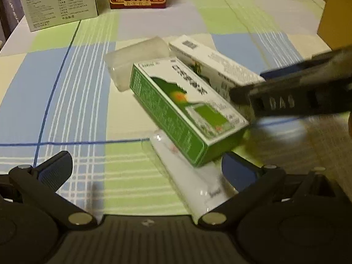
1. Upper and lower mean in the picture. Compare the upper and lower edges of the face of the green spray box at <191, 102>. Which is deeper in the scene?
The upper edge
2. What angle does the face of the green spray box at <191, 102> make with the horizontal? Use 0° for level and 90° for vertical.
13°
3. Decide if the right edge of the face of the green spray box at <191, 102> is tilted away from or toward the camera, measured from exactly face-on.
Away from the camera
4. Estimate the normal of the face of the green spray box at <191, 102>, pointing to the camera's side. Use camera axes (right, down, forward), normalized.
[0.23, -0.65, -0.73]
